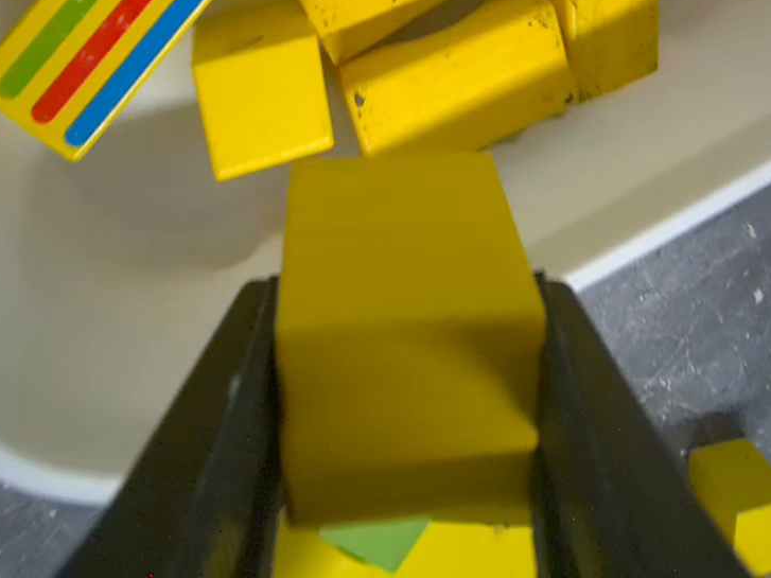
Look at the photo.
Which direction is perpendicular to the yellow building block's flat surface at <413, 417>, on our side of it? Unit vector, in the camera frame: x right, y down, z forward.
x=0.08, y=0.50, z=-0.86
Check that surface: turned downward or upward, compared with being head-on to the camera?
downward
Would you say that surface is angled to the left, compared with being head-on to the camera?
no
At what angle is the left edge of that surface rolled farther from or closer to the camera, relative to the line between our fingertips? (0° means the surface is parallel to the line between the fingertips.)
closer to the camera by 6 deg
